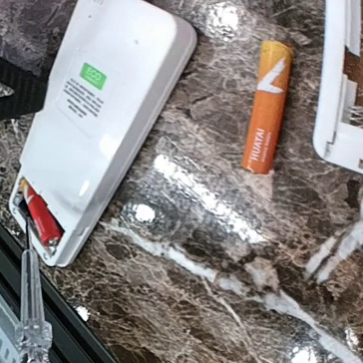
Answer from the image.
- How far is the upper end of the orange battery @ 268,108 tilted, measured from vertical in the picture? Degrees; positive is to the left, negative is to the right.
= -11
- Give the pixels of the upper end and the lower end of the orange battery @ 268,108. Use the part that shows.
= 278,42 and 254,172
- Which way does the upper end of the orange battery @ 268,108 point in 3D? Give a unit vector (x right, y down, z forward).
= (0.23, -0.94, -0.24)
